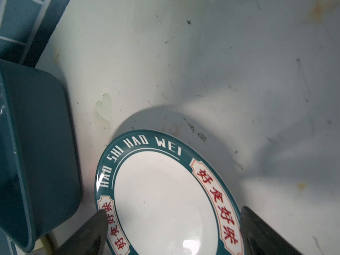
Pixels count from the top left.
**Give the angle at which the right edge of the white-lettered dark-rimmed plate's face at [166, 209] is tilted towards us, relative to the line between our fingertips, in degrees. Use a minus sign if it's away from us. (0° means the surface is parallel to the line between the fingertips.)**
29

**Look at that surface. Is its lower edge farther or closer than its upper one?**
Farther

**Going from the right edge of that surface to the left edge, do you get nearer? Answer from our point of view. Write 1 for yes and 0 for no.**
0

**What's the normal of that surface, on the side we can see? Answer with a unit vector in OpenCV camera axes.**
(-0.49, 0.10, -0.87)

